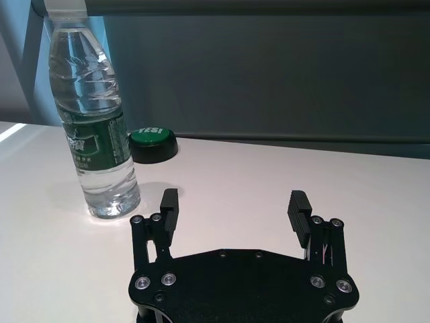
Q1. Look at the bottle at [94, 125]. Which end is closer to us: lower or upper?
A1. The upper end

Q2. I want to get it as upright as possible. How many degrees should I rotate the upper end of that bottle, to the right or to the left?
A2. 0°

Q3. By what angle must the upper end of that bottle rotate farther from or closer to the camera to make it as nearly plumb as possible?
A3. Turn it closer to the camera by 4°

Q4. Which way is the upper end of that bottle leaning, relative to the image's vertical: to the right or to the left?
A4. To the left

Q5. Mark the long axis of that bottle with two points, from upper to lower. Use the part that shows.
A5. [68, 18] and [117, 217]

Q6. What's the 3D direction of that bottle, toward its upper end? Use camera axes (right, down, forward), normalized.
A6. x=-0.03, y=-0.89, z=-0.45

